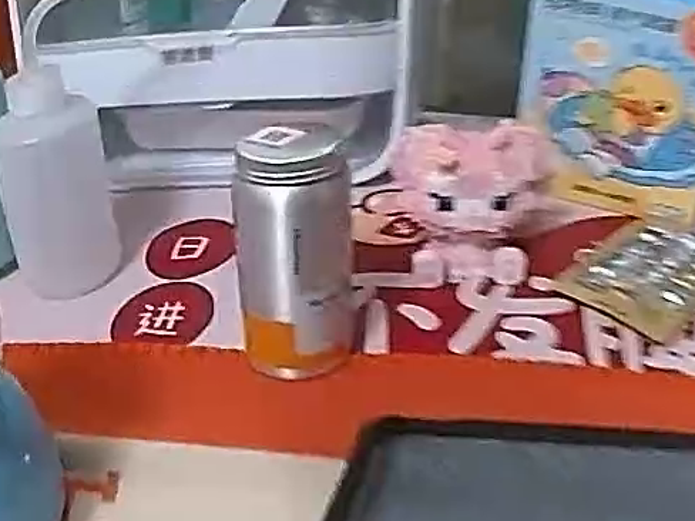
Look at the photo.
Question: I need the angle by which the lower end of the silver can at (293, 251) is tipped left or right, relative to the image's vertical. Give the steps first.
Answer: Ends: lower (299, 378); upper (291, 124)
Result: right by 2 deg

